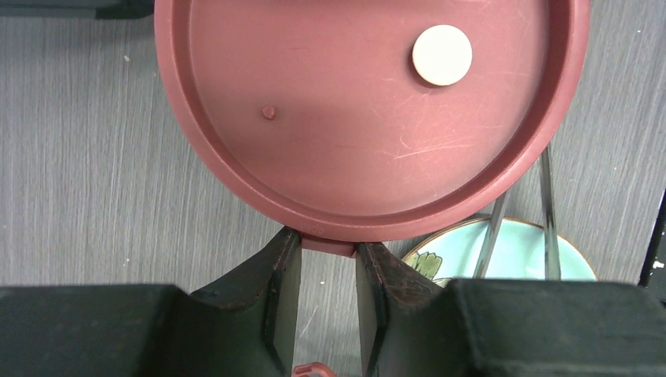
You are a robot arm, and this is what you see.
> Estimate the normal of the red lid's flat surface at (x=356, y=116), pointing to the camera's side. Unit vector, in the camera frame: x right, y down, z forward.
x=0.00, y=0.10, z=-0.99
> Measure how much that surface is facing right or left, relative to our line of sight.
4° right
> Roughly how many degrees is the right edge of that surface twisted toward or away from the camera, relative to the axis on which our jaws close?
0°
